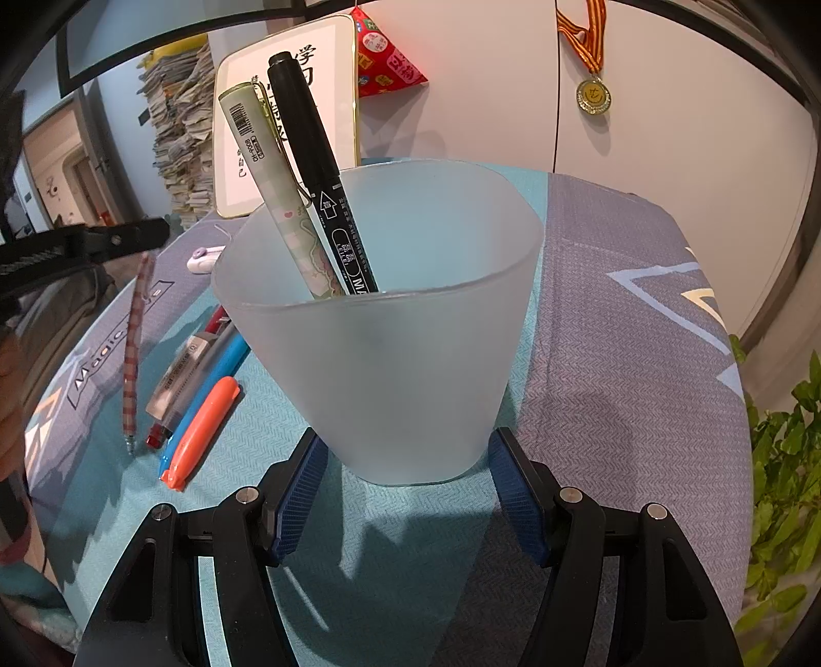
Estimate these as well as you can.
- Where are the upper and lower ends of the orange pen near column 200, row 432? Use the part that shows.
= column 234, row 378 and column 170, row 488
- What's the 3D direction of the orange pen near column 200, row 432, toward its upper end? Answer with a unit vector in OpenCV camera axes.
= x=0.33, y=-0.73, z=0.60
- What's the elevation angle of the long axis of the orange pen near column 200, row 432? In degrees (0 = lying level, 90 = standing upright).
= 1 degree.
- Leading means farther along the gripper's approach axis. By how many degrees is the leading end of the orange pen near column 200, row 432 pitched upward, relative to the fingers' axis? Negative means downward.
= 39
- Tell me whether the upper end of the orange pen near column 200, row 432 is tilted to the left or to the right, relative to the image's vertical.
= Right.
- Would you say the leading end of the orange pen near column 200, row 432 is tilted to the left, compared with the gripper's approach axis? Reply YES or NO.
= NO
